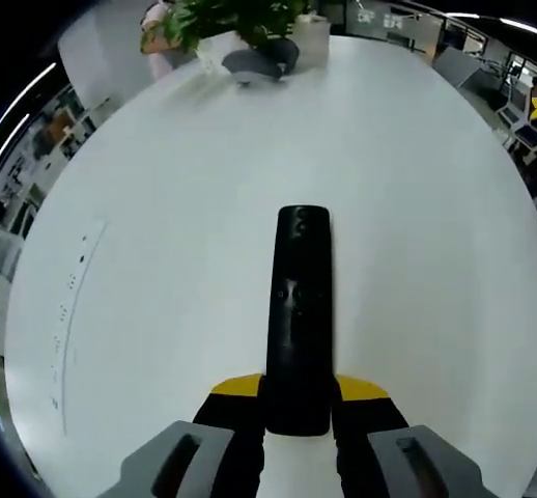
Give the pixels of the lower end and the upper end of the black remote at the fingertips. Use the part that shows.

(299, 435) and (303, 205)

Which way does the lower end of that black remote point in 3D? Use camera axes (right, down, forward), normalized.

[-0.08, 0.90, -0.43]

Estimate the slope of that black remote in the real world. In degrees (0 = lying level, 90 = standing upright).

1 deg

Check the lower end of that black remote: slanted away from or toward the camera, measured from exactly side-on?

toward

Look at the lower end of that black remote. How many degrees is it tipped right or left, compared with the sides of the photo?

1 deg left

